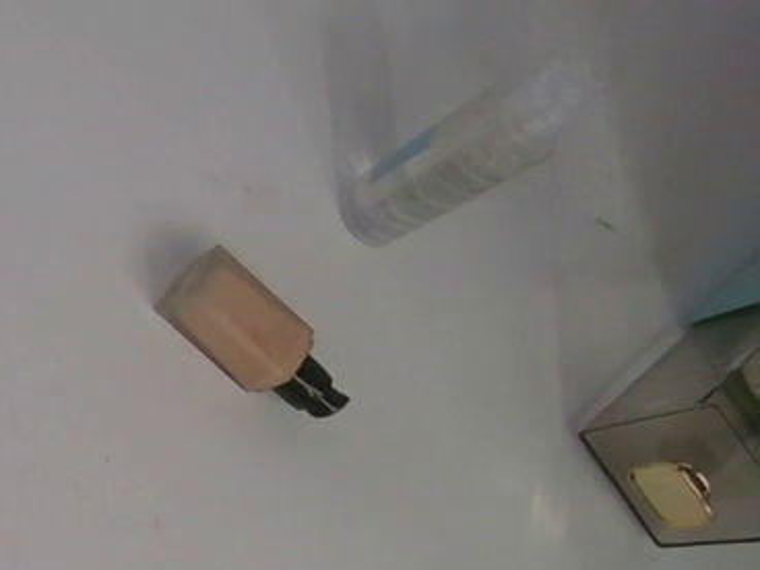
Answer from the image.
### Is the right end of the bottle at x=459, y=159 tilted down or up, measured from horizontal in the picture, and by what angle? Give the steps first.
Ends: right x=591, y=79; left x=348, y=227
Result: 31° up

